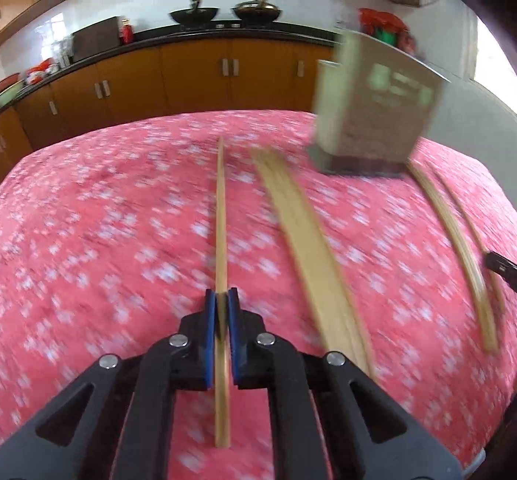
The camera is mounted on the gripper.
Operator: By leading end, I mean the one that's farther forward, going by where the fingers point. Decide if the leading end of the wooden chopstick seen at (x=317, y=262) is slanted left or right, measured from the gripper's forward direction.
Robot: Left
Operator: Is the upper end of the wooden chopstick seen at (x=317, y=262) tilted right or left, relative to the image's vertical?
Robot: Left
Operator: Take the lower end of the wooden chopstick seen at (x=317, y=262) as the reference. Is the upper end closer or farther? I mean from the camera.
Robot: Farther
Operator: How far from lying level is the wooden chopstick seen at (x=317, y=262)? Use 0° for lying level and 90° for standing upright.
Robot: 0 degrees
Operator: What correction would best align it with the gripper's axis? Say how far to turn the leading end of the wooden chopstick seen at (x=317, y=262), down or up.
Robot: Turn it 37 degrees down
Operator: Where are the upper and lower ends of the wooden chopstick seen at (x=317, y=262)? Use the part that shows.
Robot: (x=258, y=146) and (x=358, y=384)
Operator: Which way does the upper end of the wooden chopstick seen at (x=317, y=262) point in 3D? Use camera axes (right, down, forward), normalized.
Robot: x=-0.25, y=-0.78, z=0.57
